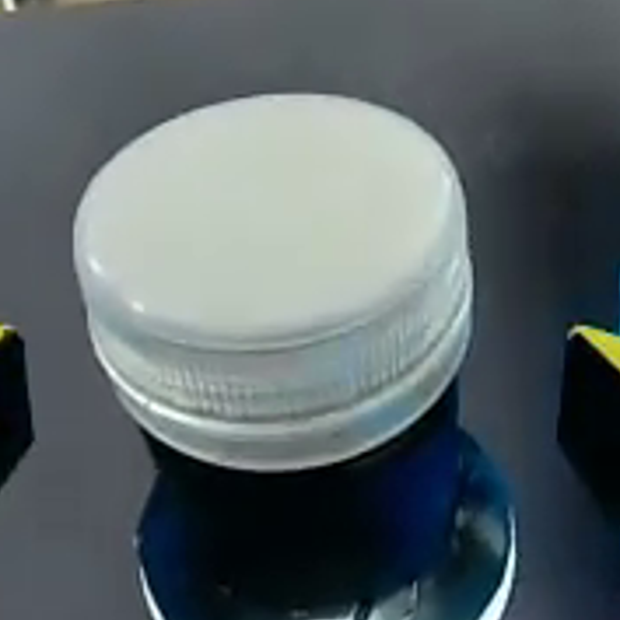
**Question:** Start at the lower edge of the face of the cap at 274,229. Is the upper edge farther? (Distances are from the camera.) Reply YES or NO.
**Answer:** YES

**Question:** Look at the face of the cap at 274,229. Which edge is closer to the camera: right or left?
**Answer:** Right.

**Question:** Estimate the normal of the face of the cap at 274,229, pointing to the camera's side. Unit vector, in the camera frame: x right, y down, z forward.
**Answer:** x=-0.09, y=-0.62, z=-0.78

